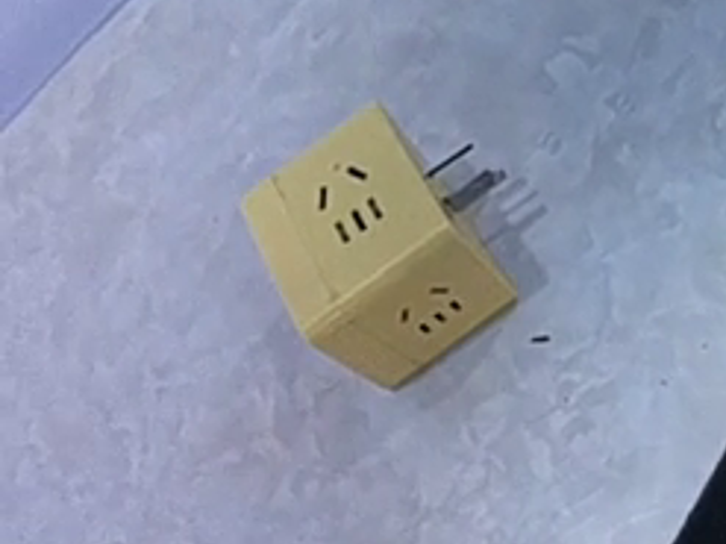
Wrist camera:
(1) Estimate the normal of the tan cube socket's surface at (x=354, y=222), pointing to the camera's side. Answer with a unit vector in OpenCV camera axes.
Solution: x=-0.45, y=-0.33, z=-0.83
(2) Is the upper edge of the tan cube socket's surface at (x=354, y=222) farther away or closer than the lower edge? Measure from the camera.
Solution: Farther away
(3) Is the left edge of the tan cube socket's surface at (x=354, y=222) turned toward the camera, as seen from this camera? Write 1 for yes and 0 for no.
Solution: 0
